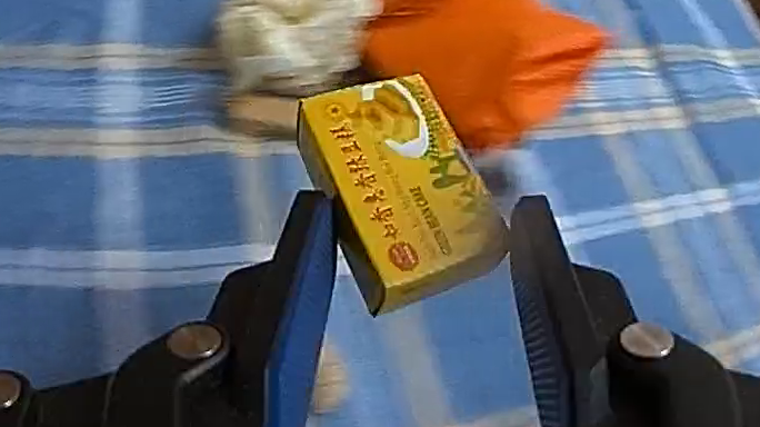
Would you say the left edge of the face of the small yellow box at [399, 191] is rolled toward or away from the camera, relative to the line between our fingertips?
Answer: Toward the camera.
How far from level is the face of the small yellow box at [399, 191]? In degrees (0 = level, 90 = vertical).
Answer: 8 degrees.
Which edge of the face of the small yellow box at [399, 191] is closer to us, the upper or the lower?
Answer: The lower edge.
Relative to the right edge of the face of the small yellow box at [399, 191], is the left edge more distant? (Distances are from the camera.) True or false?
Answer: False.
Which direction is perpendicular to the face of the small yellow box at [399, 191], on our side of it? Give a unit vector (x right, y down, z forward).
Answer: [0.14, -0.40, -0.91]
